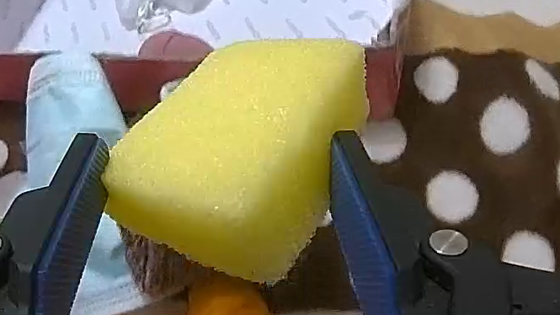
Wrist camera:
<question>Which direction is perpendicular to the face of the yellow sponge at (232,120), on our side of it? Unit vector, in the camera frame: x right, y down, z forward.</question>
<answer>x=-0.13, y=-0.71, z=-0.69</answer>
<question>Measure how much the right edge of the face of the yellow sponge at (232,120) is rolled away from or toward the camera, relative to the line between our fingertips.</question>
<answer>12° toward the camera</answer>
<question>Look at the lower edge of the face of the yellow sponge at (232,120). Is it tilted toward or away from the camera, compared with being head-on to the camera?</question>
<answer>toward the camera</answer>
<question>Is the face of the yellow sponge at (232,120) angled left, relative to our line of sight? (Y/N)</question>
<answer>Y</answer>
